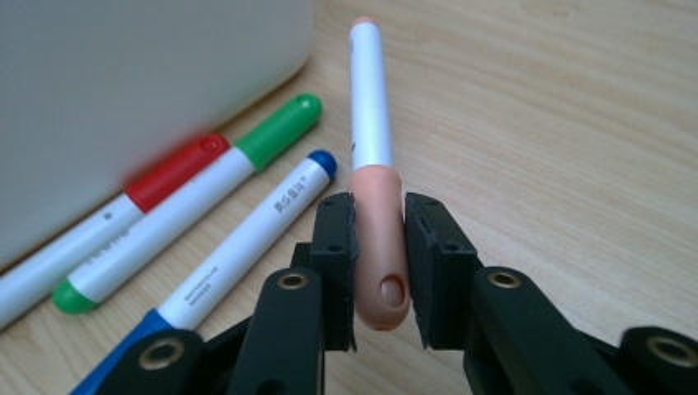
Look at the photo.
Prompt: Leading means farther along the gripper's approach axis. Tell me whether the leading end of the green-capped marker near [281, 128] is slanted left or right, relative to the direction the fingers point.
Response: Right

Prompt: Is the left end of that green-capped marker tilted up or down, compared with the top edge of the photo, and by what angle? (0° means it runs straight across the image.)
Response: 39° down

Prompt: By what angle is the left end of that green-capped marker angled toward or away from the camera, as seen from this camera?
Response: 20° toward the camera

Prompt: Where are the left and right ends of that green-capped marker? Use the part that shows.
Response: [245, 158] and [317, 99]

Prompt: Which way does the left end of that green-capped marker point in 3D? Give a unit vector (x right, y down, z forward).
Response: (-0.66, 0.66, -0.35)

